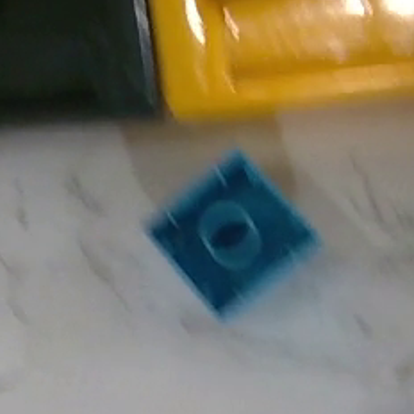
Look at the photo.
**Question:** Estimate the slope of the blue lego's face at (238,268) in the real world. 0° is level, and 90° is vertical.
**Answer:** 5 degrees.

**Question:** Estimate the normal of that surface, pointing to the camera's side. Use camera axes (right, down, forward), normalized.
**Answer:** x=-0.14, y=-0.22, z=-0.97

